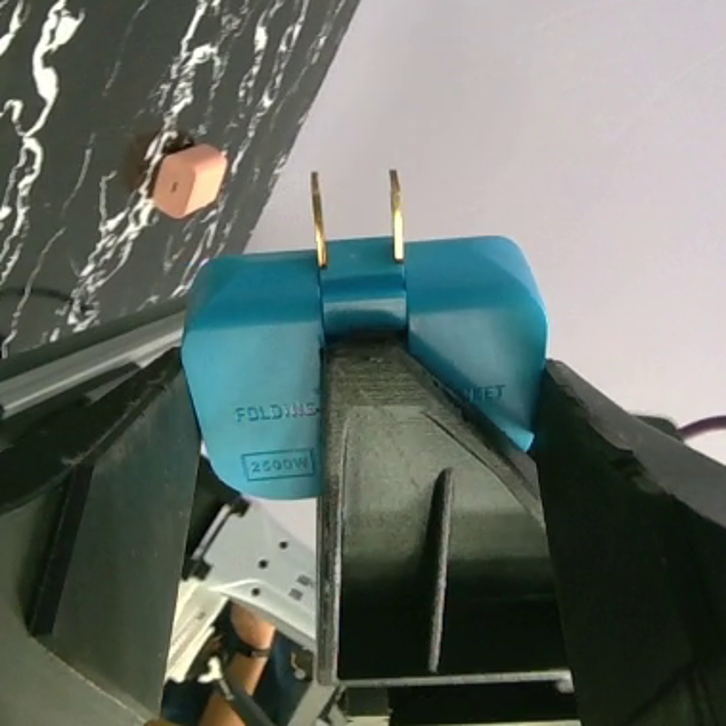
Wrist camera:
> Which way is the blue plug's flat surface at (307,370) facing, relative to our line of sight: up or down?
Down
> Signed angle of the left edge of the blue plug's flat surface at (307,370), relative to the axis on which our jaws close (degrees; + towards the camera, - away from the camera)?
2
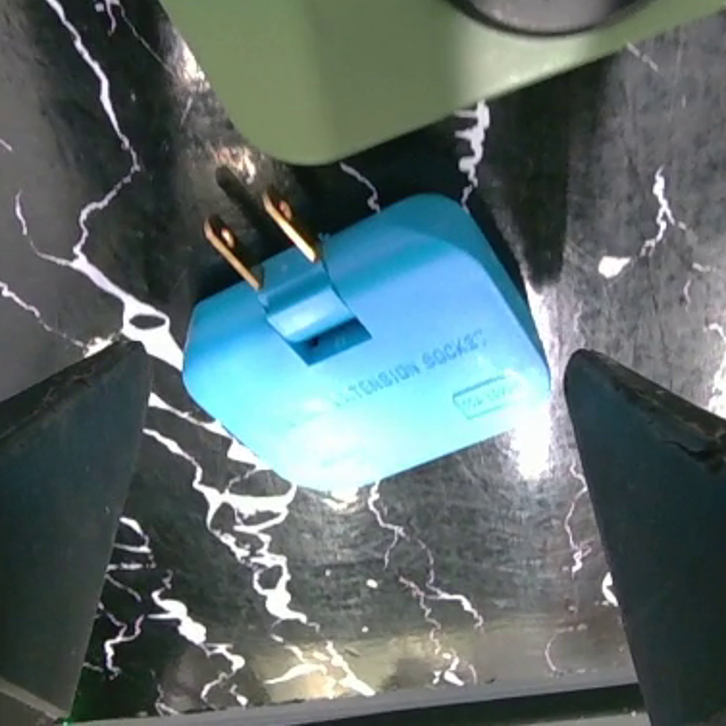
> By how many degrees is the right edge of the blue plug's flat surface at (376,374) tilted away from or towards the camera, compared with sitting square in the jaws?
2° away from the camera
